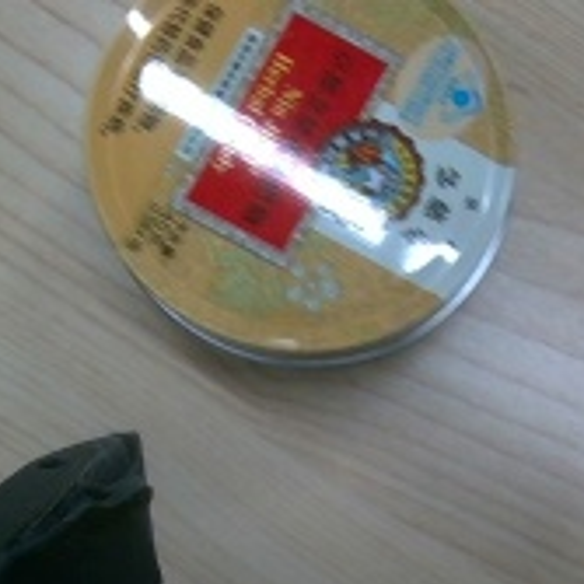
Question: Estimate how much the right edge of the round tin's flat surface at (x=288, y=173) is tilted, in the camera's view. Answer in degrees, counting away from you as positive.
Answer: -6

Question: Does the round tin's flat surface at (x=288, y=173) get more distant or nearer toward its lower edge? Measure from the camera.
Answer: Nearer

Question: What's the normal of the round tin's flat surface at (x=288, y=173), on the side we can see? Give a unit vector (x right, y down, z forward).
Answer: [-0.10, -0.21, -0.97]

